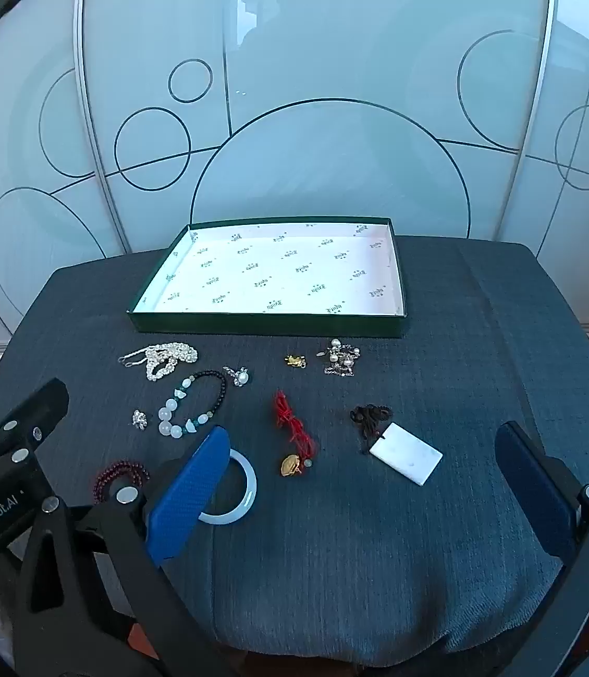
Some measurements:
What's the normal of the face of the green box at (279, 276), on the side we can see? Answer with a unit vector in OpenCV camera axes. [-0.11, -0.65, -0.75]
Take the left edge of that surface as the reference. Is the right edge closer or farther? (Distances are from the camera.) Closer
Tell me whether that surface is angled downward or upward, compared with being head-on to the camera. Up
